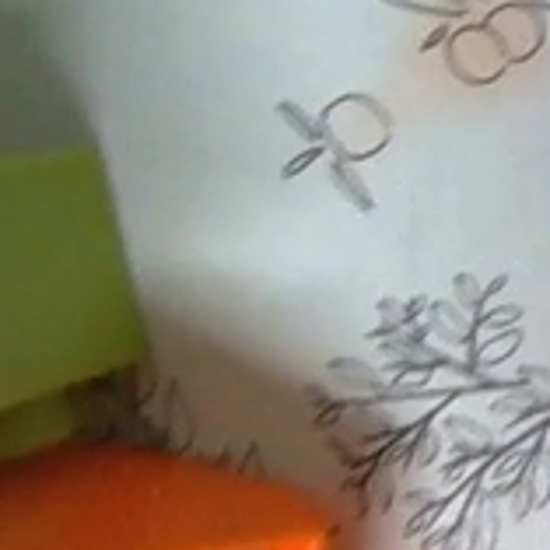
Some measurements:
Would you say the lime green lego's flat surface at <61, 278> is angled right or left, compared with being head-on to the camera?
right
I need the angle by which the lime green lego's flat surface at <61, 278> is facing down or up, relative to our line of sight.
13 degrees up
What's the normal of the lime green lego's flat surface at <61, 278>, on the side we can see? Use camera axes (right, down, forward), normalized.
[0.78, -0.16, -0.60]
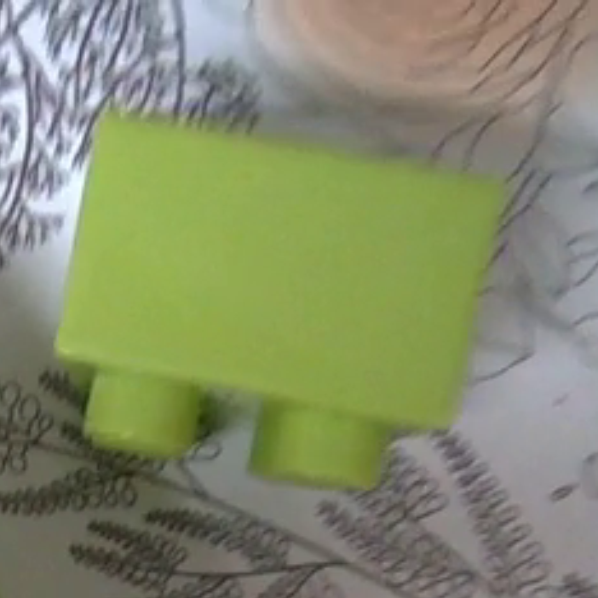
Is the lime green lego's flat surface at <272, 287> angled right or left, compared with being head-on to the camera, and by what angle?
7 degrees right
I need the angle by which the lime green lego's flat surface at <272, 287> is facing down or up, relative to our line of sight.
11 degrees up
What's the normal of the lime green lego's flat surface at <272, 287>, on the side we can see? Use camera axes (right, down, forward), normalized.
[0.15, -0.18, -0.97]
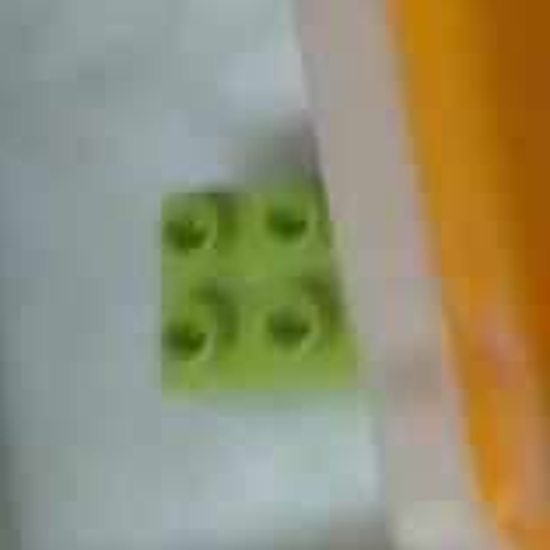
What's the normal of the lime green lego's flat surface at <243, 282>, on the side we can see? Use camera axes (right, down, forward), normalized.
[-0.50, -0.12, -0.86]
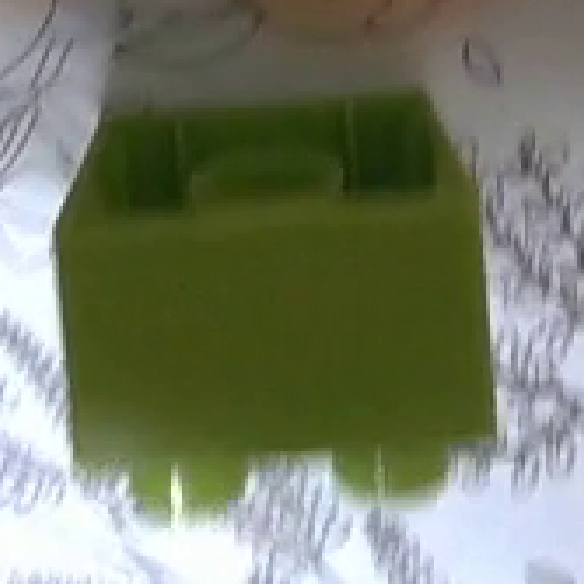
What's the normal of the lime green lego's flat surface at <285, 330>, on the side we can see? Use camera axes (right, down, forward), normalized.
[0.03, 0.34, -0.94]
